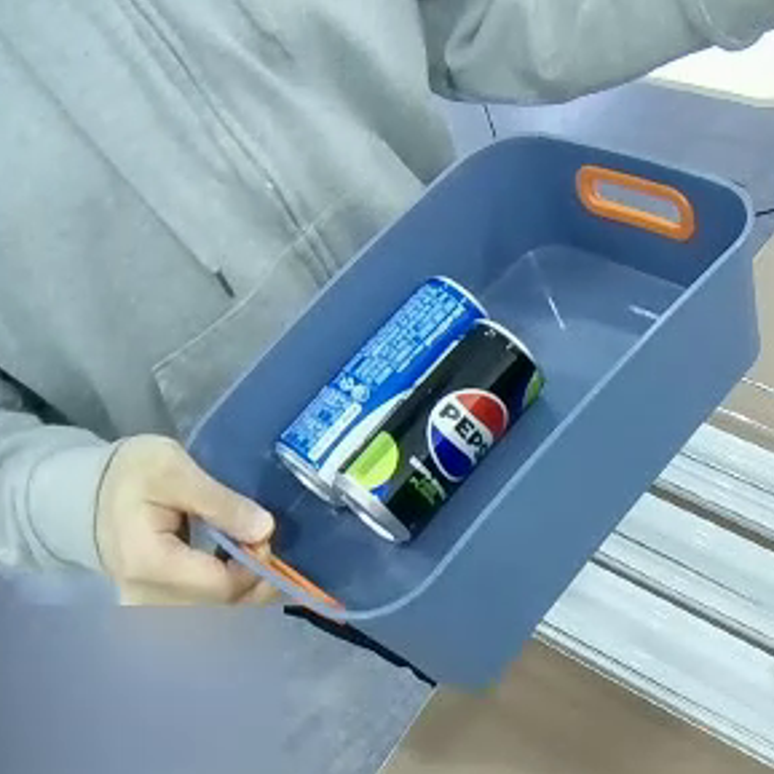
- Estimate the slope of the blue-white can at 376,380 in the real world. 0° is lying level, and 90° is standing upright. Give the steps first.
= Ends: lower 294,476; upper 462,287
Axis, upper to lower (right, down, forward): [-0.65, 0.74, -0.18]
Up: [-0.37, -0.62, -0.69]
Result: 5 degrees
